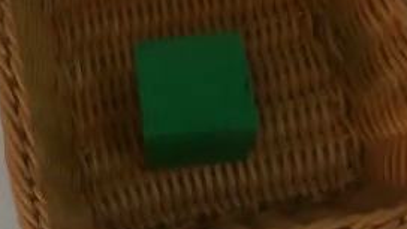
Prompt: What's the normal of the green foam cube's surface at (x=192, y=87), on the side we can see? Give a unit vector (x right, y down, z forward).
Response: [0.04, -0.36, -0.93]

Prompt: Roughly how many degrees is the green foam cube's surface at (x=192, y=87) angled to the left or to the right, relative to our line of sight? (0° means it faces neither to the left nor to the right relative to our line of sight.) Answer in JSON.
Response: {"direction": "right", "degrees": 2}

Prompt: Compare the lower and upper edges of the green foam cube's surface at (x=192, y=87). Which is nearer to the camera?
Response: Lower.

